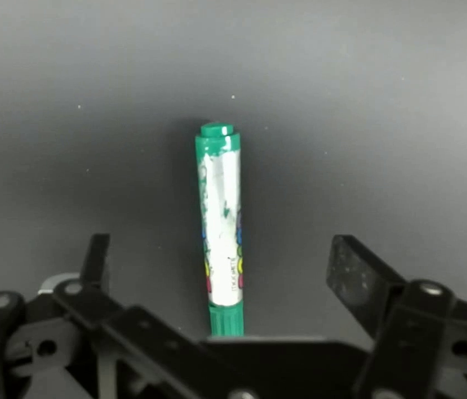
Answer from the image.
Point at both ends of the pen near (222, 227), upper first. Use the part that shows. (218, 122) and (227, 336)
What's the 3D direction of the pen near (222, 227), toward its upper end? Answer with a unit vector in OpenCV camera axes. [-0.03, -0.95, -0.32]
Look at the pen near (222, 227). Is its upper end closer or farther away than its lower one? Closer
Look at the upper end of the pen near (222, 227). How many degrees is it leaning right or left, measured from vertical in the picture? Left by 2°
